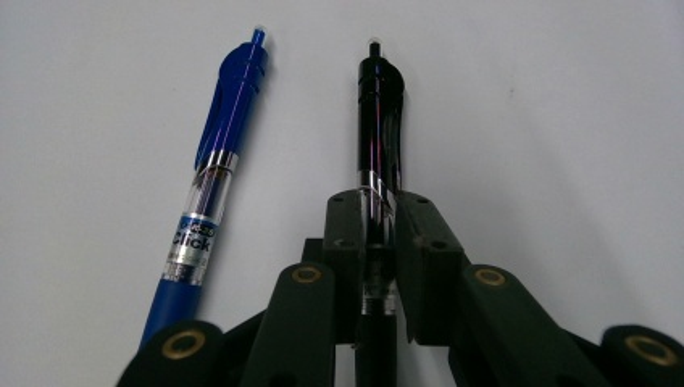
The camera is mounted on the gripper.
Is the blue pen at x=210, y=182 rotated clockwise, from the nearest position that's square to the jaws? yes
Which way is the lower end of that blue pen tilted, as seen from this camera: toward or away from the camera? toward the camera
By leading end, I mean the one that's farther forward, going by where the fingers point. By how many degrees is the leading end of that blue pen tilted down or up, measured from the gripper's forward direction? up by 54 degrees
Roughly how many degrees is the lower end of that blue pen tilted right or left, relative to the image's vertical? left by 16 degrees
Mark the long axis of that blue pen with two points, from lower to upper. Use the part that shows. x=164, y=348 and x=255, y=25
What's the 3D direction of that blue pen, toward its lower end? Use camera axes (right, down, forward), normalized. [-0.14, 0.94, -0.31]
